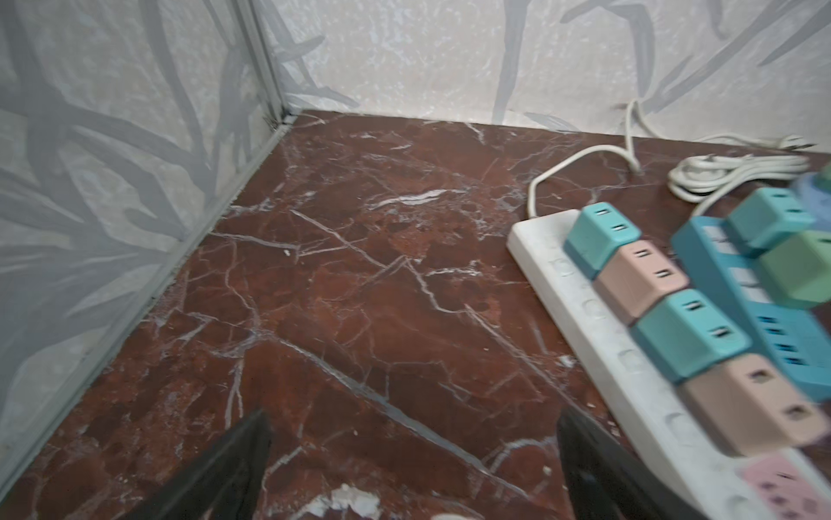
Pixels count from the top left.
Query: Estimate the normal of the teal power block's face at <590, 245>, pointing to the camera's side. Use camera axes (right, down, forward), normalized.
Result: [-0.97, 0.19, -0.16]
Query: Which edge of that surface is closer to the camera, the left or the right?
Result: the right edge
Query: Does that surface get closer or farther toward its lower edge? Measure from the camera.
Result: farther
